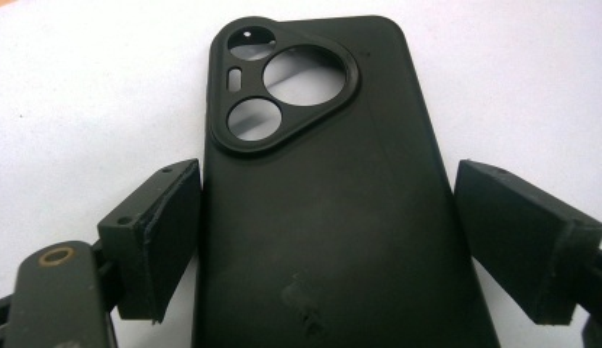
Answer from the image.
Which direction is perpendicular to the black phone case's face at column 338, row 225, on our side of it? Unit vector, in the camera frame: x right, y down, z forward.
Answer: x=-0.01, y=-0.39, z=-0.92
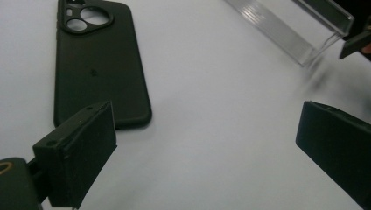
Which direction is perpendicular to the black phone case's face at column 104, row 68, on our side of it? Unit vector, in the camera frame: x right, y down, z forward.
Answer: x=0.32, y=-0.47, z=-0.82
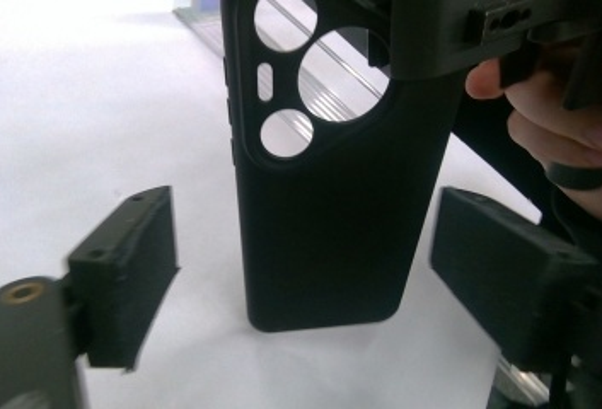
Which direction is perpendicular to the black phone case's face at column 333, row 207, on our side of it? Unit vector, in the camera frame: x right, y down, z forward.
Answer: x=0.16, y=0.59, z=-0.79
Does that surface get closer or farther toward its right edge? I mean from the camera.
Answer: farther
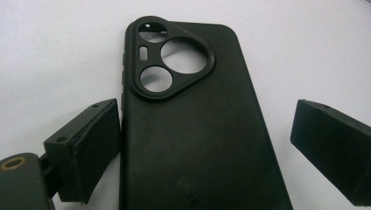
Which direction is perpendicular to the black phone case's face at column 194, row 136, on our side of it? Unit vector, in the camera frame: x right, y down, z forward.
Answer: x=0.12, y=-0.43, z=-0.89
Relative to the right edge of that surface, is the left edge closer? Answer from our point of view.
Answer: yep
